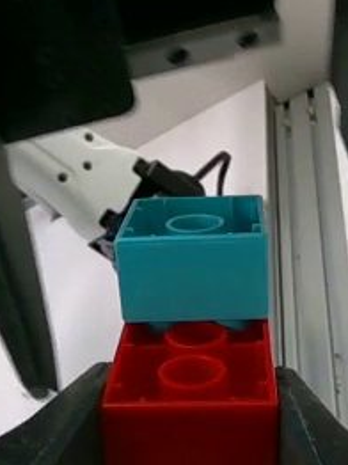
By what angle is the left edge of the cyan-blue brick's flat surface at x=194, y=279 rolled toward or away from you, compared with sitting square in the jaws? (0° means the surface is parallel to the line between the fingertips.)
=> 0°
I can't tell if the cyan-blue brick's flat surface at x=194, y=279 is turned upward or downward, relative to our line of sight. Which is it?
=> down
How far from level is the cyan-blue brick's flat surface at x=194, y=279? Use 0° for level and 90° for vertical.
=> 67°
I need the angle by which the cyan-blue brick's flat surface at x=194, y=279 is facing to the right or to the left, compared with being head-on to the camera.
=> 3° left
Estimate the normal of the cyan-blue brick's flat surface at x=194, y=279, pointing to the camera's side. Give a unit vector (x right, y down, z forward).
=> x=-0.08, y=0.31, z=-0.95
